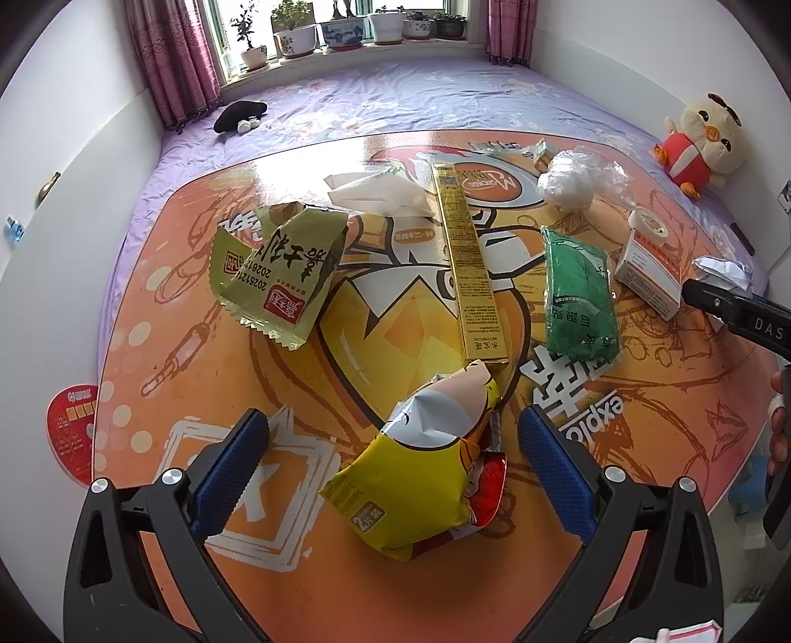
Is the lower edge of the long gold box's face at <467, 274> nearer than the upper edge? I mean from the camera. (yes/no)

Yes

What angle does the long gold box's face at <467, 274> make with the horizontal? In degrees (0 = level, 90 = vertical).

3 degrees

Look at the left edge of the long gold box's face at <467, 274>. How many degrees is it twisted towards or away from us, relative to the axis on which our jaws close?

5 degrees away

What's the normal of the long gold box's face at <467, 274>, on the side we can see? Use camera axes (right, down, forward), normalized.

x=-0.06, y=-0.54, z=-0.84

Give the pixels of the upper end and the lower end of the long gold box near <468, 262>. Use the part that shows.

<440, 162> and <489, 365>

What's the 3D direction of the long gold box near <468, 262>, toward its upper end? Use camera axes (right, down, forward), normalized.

x=-0.02, y=-0.84, z=0.54

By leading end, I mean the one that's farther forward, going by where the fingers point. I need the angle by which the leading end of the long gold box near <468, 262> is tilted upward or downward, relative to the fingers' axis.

42 degrees up

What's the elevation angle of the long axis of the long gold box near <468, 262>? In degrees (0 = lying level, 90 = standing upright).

0 degrees

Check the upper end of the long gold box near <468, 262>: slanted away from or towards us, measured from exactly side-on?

Away

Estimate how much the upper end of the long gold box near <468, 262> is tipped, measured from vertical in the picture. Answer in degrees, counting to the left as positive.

13

